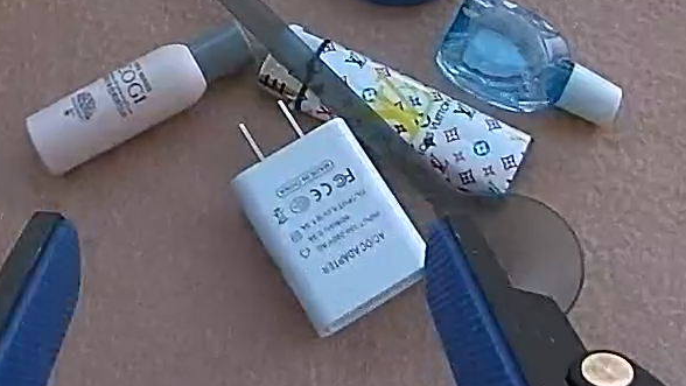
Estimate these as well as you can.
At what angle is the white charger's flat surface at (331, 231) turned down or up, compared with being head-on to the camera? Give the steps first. Normal (right, down, forward): [-0.04, -0.28, -0.96]
Result: Up by 13°.
